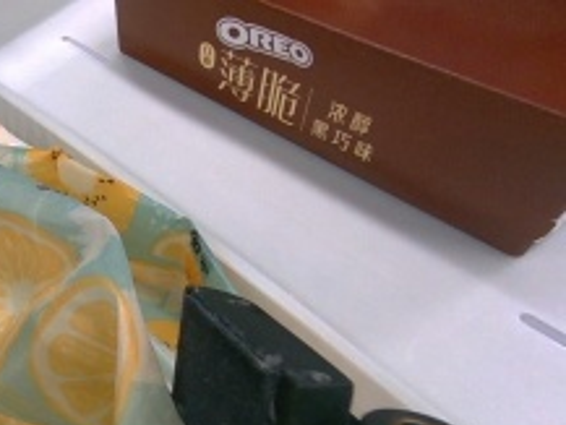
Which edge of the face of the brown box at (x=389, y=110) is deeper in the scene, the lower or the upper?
Lower

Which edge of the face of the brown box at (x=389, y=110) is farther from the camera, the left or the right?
Left

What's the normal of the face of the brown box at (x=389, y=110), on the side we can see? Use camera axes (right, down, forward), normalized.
[-0.59, 0.58, -0.56]

